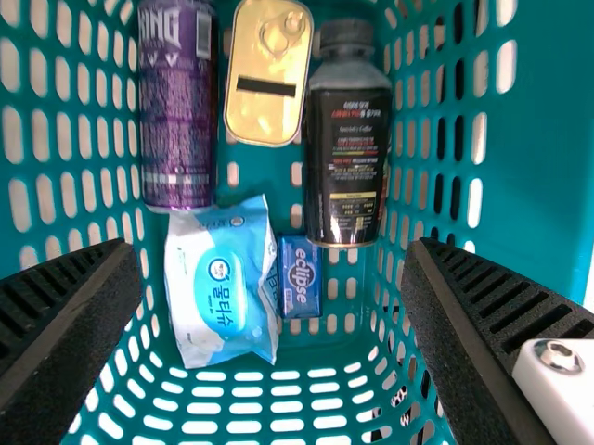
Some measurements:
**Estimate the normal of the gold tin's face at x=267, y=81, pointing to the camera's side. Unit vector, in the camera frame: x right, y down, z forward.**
[0.06, 0.19, -0.98]

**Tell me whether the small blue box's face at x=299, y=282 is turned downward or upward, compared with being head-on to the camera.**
downward

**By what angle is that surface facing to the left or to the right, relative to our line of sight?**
3° to the right

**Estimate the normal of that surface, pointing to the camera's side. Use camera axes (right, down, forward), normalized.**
[0.05, 0.19, -0.98]

